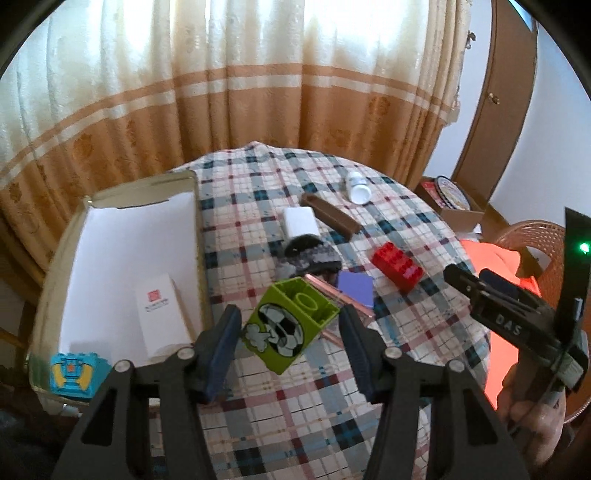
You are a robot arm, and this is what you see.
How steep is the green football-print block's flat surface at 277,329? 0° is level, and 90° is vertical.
51 deg.
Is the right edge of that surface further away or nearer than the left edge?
Nearer.
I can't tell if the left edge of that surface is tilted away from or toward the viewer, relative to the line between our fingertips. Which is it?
Away from the viewer.
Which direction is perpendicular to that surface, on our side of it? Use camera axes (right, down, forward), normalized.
[-0.43, -0.07, -0.90]
